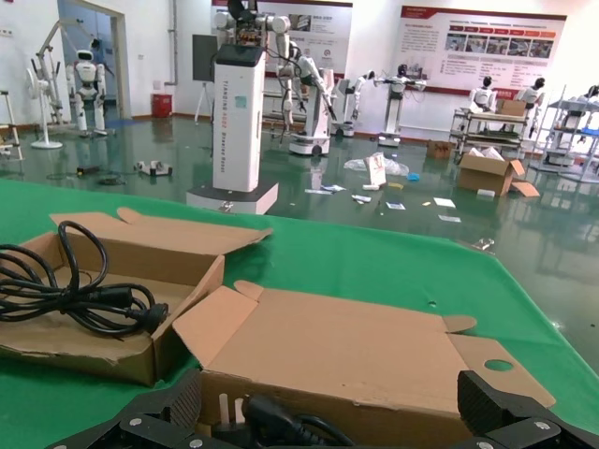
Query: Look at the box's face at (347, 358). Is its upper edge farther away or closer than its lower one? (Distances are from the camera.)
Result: Farther away.
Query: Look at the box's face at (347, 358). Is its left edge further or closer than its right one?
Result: Closer.
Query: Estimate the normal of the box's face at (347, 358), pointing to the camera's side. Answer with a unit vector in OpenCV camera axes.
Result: x=0.12, y=-0.98, z=-0.16
